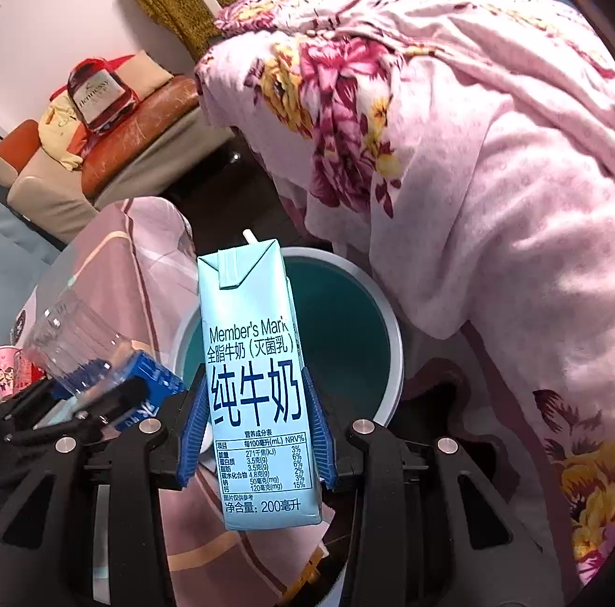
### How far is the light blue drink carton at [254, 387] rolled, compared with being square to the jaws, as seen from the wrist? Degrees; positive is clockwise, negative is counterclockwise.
-7

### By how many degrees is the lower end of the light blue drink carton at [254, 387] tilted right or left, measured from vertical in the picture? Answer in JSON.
{"direction": "right", "degrees": 5}

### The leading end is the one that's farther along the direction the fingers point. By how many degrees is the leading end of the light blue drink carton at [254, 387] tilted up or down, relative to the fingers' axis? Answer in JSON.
{"direction": "up", "degrees": 55}

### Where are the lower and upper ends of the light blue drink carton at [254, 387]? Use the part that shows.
[269, 530] and [241, 242]

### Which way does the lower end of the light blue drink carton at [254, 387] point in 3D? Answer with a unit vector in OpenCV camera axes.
x=0.15, y=0.94, z=-0.32

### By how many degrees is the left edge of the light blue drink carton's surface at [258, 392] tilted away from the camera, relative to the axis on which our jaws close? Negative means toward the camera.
7

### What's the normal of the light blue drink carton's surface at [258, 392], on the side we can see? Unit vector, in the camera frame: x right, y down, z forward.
x=0.05, y=-0.33, z=-0.94

